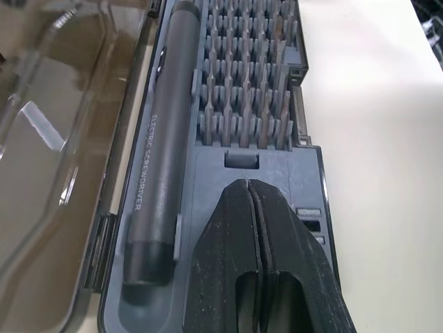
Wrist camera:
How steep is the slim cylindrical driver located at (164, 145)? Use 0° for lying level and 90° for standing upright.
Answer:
2 deg.
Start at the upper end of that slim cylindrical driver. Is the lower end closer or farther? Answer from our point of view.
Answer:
Closer.
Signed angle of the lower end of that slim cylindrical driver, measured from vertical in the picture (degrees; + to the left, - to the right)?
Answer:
8
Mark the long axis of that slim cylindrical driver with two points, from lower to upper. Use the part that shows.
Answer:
(144, 285) and (186, 0)
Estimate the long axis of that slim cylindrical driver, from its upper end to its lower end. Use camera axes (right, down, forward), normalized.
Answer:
(-0.03, 0.88, -0.47)
